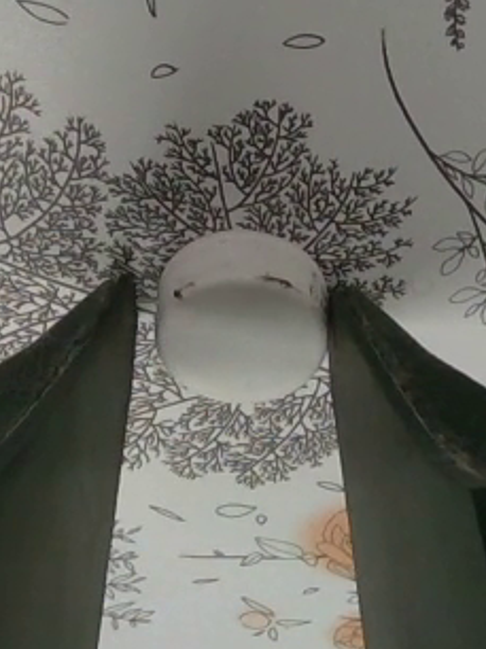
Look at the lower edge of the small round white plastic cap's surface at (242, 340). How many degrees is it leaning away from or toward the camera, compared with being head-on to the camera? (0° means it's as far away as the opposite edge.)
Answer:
41° away
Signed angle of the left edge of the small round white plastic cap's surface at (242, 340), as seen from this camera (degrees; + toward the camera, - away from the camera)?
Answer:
3
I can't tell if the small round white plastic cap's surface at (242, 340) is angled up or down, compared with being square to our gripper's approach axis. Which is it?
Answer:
Up
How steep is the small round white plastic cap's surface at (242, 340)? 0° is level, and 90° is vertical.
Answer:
4°
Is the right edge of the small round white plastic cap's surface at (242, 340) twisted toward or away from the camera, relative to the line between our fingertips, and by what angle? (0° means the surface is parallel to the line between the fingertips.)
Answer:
2° away
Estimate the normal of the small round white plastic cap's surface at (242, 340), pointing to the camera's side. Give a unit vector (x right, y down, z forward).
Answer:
(0.04, 0.64, -0.77)
